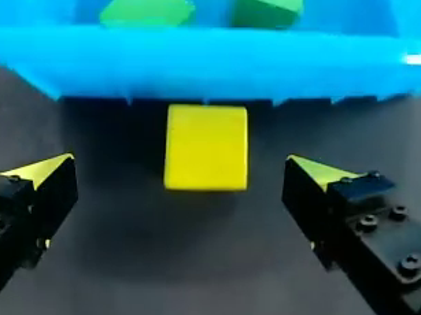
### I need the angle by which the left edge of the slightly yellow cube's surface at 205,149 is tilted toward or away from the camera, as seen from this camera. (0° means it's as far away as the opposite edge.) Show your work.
Normal (right, down, forward): x=0.15, y=-0.03, z=-0.99
Result: Toward the camera by 8°.

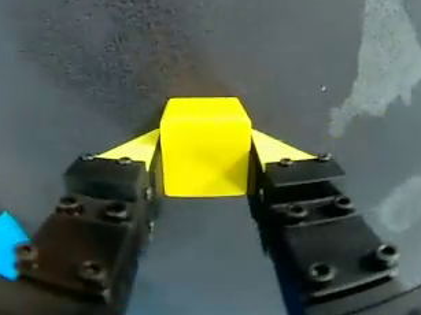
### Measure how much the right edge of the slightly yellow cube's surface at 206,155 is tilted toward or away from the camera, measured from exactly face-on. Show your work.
Normal (right, down, forward): x=0.06, y=0.42, z=-0.91
Result: Away from the camera by 3°.

